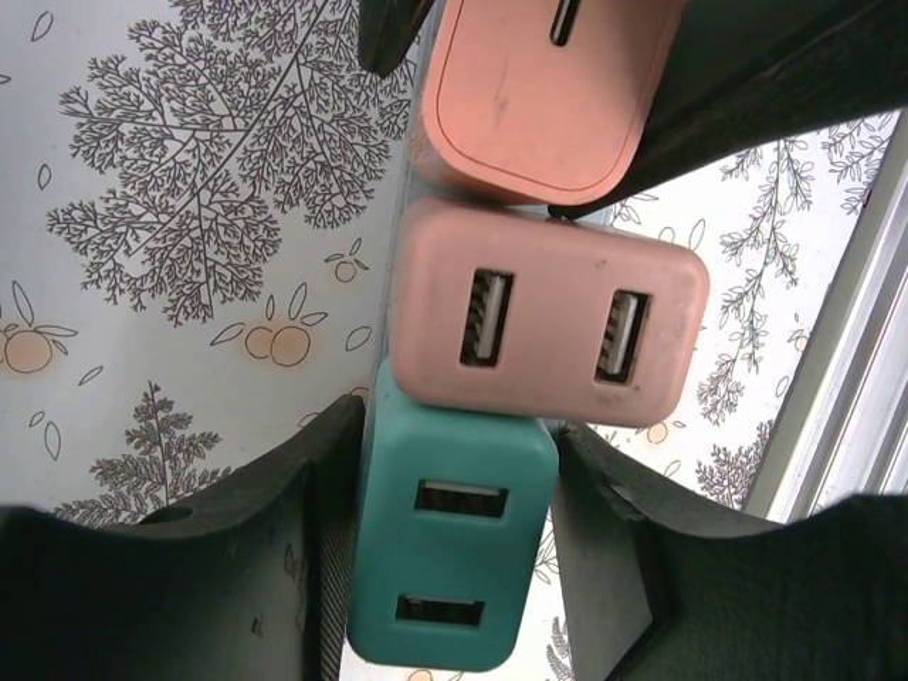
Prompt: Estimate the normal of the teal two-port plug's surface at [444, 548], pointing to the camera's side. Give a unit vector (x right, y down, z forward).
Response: [0.10, 0.26, -0.96]

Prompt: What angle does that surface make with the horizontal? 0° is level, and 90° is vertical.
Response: 13°.

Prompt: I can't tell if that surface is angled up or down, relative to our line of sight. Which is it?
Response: Down.

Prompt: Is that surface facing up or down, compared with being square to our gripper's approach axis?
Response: Up.

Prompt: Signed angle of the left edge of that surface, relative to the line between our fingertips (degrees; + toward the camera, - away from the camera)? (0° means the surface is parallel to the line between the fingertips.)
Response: 7

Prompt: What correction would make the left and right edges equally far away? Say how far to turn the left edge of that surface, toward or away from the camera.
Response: Turn it 6° away from the camera.

